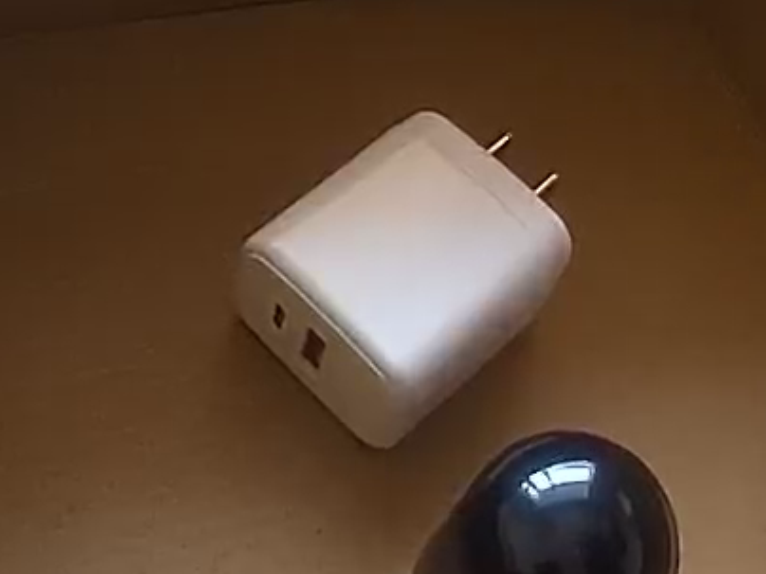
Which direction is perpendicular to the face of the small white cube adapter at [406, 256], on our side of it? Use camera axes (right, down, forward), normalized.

x=0.21, y=-0.50, z=-0.84

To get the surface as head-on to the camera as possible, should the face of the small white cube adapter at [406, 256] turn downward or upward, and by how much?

Turn it downward by 33 degrees

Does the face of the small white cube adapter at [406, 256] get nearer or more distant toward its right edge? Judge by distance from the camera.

More distant

